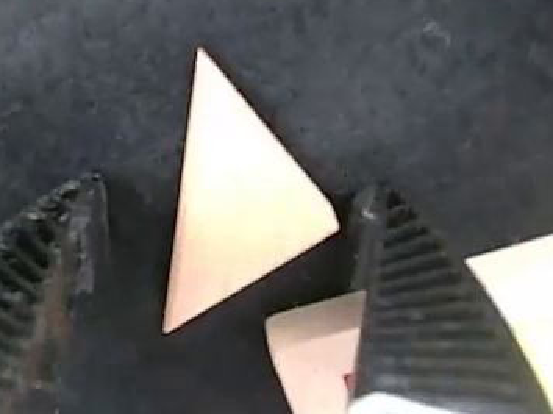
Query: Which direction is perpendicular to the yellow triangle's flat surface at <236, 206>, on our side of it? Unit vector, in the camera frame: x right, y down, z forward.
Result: (0.09, 0.51, -0.86)
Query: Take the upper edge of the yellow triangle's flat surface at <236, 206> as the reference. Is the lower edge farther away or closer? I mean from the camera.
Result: farther away
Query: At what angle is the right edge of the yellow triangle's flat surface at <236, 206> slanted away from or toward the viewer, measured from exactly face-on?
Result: away by 3 degrees
